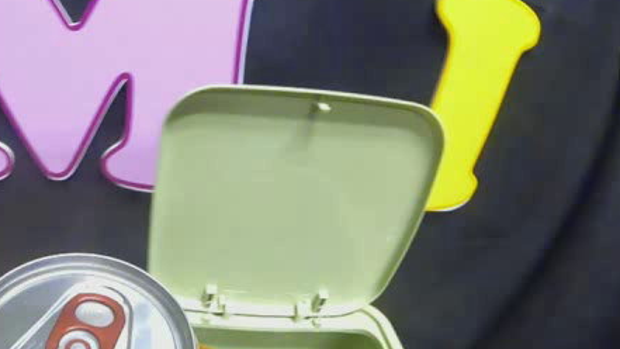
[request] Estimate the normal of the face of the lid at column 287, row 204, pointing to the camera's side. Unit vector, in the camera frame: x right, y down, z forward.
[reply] [0.25, 0.43, -0.87]
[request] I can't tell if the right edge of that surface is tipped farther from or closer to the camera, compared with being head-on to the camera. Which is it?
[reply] Farther.
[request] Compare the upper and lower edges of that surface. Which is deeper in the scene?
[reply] Lower.
